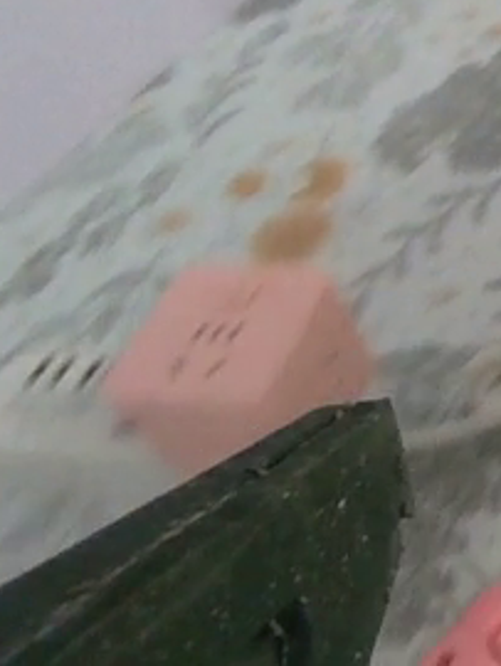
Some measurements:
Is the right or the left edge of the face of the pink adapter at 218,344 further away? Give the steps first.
Normal (right, down, forward): [-0.36, -0.59, -0.72]
Result: left
